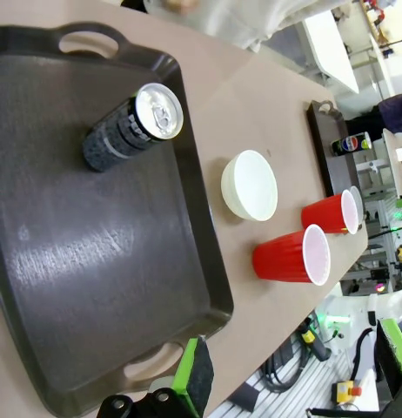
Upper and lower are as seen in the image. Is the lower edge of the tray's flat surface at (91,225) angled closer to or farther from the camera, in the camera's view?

closer

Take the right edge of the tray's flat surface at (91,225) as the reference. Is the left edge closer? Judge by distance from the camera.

yes

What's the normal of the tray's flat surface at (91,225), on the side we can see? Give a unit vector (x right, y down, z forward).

(0.70, -0.17, -0.69)

